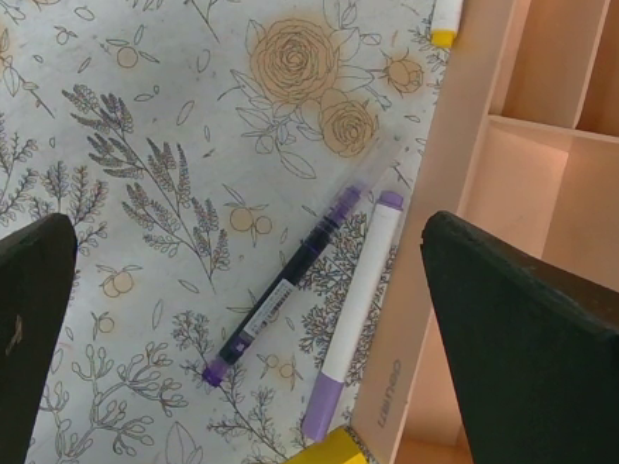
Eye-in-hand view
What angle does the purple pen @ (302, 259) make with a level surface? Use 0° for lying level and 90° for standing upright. 1 degree
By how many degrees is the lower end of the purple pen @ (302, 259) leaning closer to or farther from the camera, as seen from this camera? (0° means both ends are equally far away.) Closer to the camera by 2 degrees
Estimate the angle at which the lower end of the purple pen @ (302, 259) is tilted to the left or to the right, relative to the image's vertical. To the left by 37 degrees
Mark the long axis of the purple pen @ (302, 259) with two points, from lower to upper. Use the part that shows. (209, 384) and (392, 138)
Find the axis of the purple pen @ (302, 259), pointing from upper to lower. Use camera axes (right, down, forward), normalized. x=-0.60, y=0.80, z=-0.08
